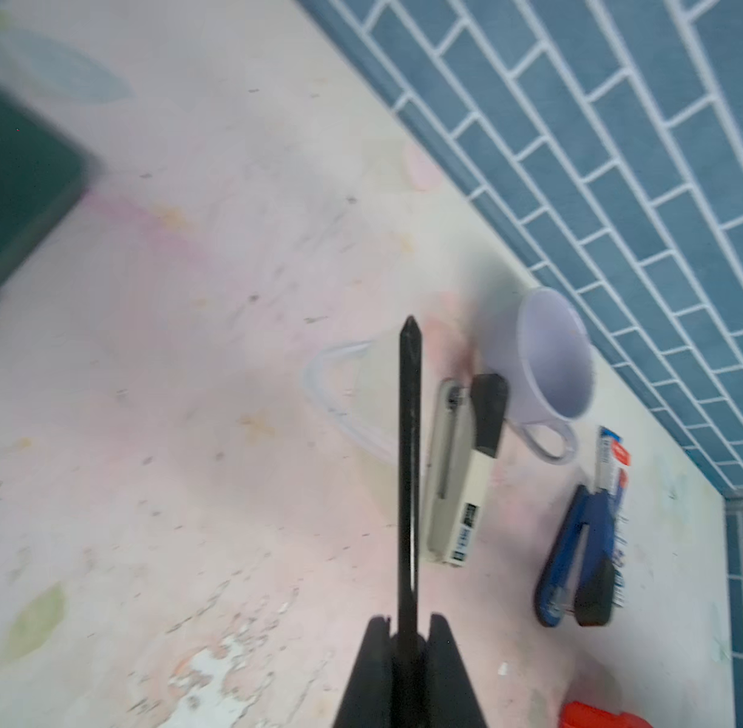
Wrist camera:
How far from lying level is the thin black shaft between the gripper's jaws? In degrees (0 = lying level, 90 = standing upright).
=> 8 degrees
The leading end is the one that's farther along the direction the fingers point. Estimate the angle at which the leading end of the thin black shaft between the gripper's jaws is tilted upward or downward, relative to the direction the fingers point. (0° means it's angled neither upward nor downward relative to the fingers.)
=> 58 degrees upward
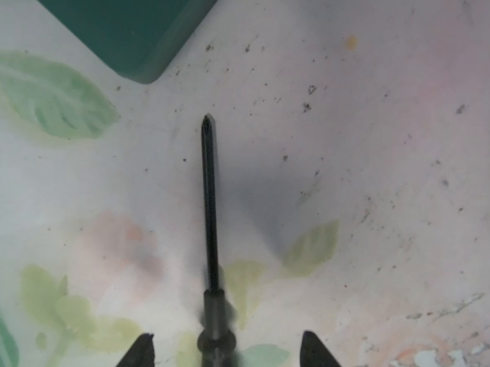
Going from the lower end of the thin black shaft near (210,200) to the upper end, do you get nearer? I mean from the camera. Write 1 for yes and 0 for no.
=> 1
